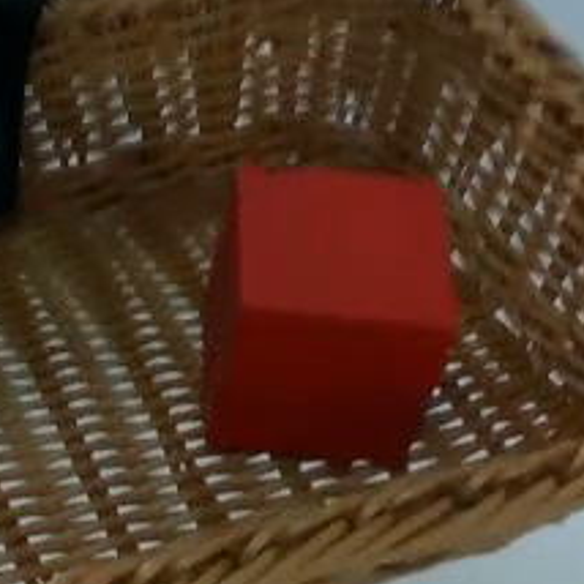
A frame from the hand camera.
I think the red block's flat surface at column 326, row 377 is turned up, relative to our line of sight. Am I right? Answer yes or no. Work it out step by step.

Normal (right, down, forward): x=0.04, y=0.77, z=-0.64
Result: no

